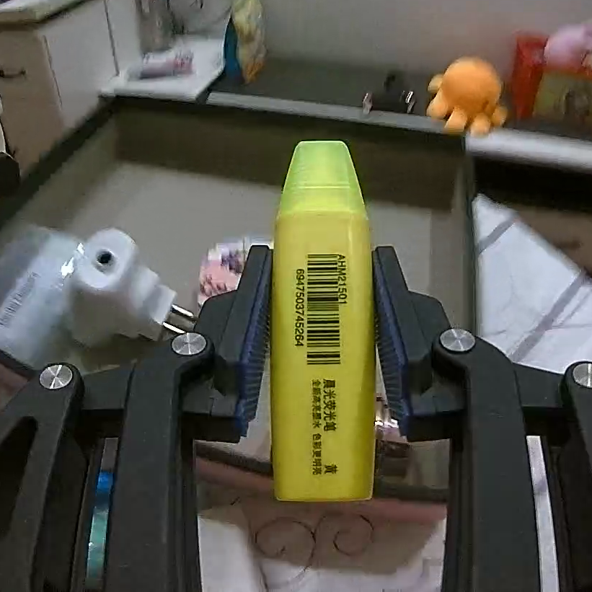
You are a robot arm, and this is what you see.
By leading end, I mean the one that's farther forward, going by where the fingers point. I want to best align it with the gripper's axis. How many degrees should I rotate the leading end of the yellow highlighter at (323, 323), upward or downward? turn it downward by 42°
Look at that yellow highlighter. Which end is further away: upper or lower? the upper end
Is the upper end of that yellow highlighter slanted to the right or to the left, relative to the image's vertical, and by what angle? to the right by 1°
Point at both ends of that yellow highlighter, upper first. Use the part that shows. (324, 141) and (321, 501)
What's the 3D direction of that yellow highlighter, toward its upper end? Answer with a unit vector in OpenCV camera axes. [0.03, -0.97, 0.24]
